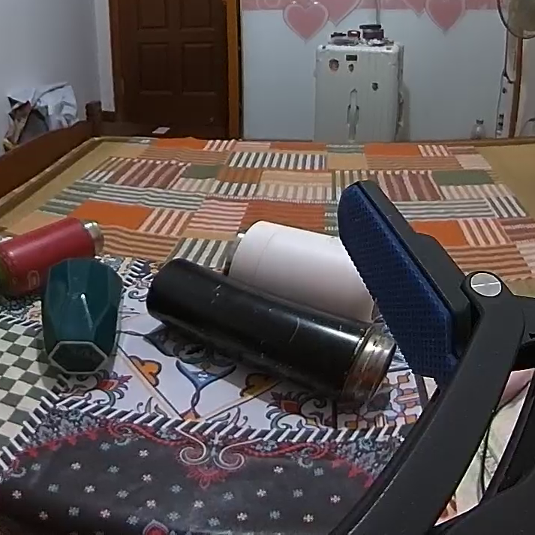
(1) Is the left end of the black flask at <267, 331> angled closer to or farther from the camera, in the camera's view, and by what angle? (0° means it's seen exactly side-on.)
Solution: farther by 23 deg
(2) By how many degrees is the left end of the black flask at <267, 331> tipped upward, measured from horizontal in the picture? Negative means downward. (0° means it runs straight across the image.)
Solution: 22
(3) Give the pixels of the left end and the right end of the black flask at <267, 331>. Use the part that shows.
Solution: <152, 278> and <385, 374>
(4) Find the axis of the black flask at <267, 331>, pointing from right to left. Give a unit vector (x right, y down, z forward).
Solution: [-0.85, -0.32, 0.41]
